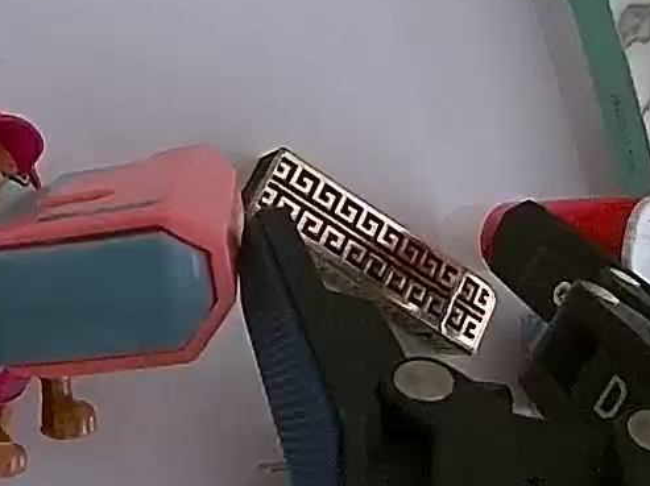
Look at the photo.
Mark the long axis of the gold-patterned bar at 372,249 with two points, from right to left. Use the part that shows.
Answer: 486,338 and 257,160
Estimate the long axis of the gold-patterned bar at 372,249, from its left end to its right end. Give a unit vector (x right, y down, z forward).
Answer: (0.75, 0.58, 0.33)
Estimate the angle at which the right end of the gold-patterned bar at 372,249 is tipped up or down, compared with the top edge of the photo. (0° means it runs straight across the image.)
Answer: Down by 38°.
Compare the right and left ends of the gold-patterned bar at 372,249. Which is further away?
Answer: Right.
